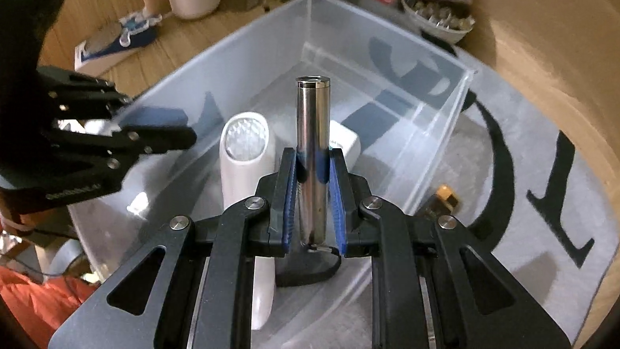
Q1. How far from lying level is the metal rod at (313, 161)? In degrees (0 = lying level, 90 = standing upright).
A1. 47°.

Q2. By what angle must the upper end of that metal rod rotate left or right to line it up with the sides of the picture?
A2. 0°.

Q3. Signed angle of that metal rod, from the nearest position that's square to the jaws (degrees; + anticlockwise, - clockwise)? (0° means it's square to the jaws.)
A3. 1

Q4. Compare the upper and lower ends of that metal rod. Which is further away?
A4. Lower.

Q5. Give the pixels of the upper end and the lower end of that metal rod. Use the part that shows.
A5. (312, 76) and (313, 246)

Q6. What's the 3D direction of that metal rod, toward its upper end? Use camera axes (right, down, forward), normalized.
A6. (-0.01, -0.90, -0.44)

